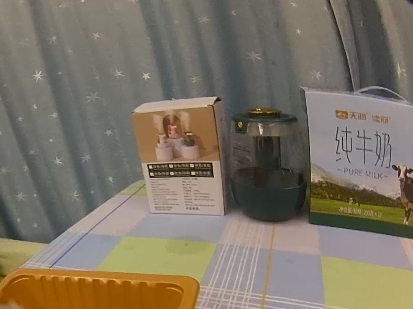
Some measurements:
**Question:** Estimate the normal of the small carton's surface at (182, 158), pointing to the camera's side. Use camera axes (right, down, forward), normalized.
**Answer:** x=-0.18, y=0.23, z=-0.96

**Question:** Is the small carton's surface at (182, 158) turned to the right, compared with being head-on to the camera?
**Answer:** No

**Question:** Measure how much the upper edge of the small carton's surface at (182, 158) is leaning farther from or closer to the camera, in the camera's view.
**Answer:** Closer to the camera by 15°

